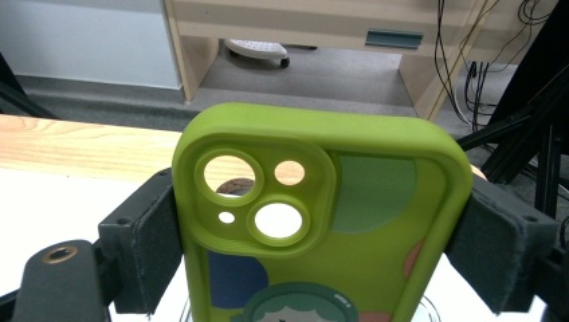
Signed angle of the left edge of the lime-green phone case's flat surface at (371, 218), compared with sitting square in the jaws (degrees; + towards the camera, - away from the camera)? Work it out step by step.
Normal (right, down, forward): (-0.01, 0.45, -0.89)
Line between the fingertips: (1.00, 0.01, 0.01)
Result: -1
